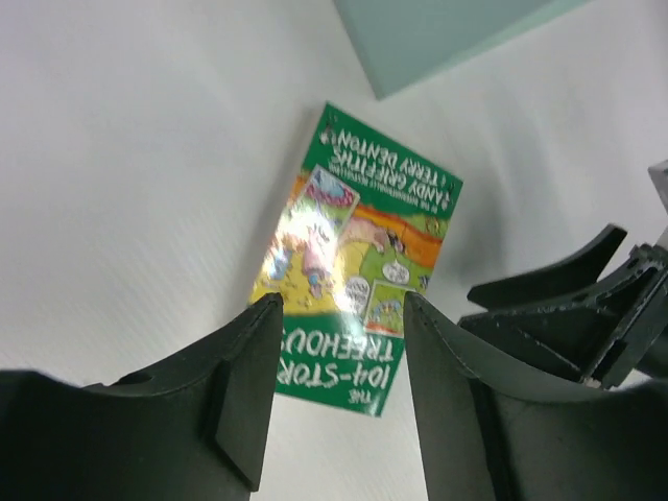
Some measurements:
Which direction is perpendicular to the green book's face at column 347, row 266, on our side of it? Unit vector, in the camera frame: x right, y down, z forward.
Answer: x=0.39, y=0.05, z=-0.92
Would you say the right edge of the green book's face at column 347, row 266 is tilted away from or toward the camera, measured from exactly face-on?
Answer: Away from the camera
